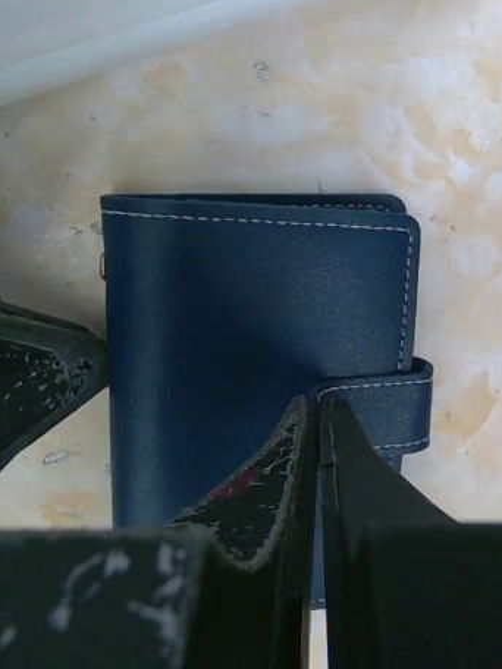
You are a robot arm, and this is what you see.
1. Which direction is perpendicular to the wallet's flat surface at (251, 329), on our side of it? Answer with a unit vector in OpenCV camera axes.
[0.11, 0.26, -0.96]
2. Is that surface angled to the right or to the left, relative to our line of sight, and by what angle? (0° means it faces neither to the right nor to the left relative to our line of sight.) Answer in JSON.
{"direction": "right", "degrees": 7}
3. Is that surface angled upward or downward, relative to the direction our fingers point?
up
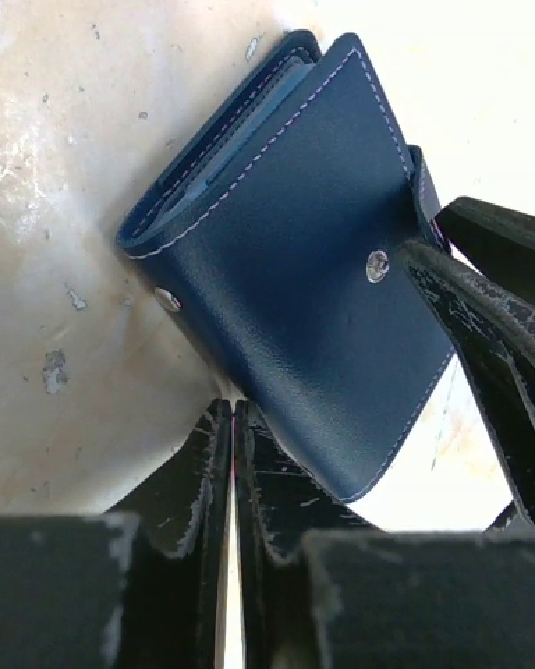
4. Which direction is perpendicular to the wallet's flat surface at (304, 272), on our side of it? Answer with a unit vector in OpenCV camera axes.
[0.65, 0.22, -0.73]
